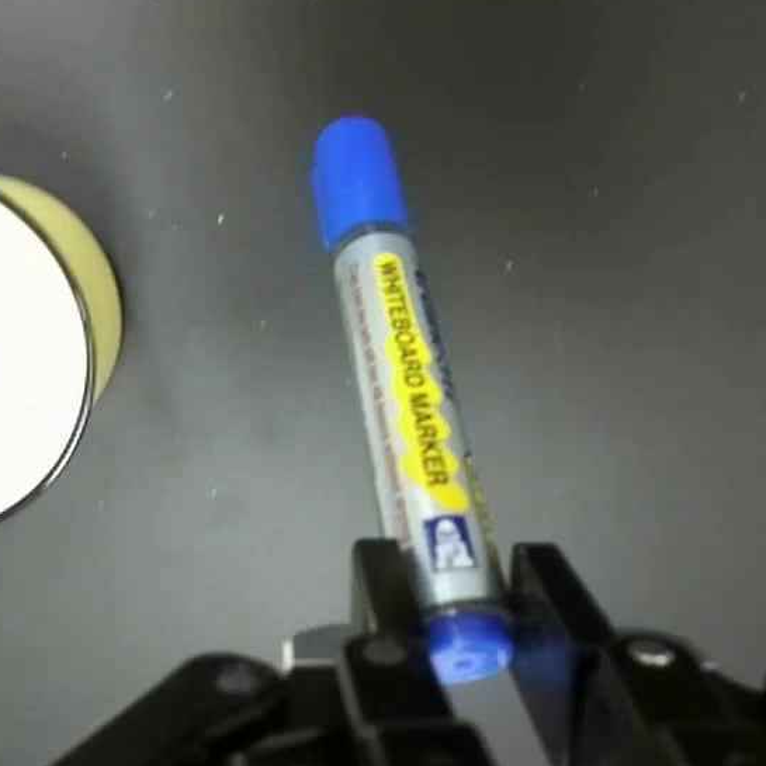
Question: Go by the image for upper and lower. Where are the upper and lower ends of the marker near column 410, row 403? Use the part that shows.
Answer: column 336, row 120 and column 481, row 678

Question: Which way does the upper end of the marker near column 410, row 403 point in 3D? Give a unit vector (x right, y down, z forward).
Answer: [-0.19, -0.76, 0.62]

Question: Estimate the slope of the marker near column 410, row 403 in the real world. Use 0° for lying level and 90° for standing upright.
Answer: 51 degrees

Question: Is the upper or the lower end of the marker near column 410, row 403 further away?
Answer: upper

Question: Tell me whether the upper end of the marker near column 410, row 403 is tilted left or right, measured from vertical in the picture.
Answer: left

